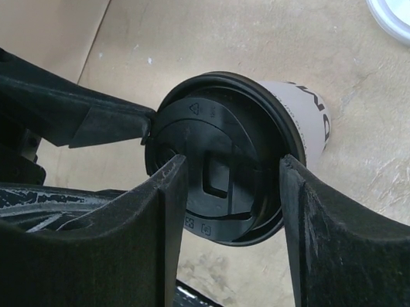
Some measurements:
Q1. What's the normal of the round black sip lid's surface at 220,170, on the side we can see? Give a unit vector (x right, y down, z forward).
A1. [-0.61, 0.26, -0.75]

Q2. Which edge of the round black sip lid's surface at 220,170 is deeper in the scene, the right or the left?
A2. Left

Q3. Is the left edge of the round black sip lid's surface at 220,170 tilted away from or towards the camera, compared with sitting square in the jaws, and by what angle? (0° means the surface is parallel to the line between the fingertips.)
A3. Away by 32 deg

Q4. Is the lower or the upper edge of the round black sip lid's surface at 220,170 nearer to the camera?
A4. Upper

